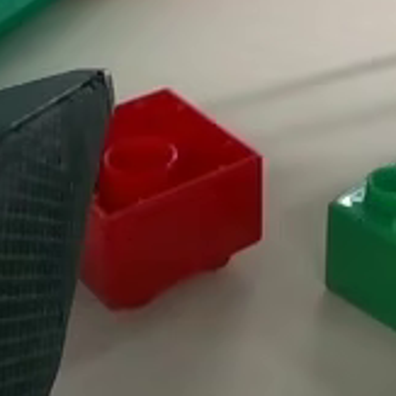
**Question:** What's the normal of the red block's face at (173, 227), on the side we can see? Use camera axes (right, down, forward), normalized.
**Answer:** [0.49, 0.48, -0.73]

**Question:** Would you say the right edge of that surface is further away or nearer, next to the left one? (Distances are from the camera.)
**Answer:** further away

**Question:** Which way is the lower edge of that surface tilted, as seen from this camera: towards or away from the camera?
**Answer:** away from the camera

